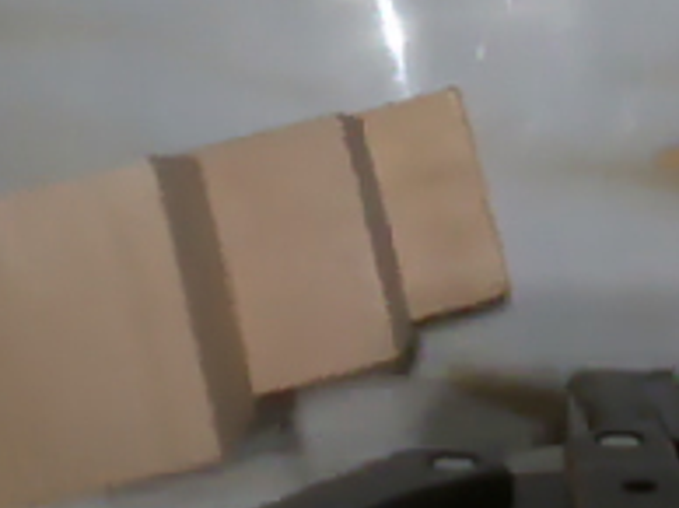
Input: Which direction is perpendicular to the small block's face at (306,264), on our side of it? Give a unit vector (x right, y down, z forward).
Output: x=-0.16, y=-0.01, z=-0.99
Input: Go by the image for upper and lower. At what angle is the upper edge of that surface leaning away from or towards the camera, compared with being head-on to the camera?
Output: 0°
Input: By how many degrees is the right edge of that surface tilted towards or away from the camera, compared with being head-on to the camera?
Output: towards by 10°
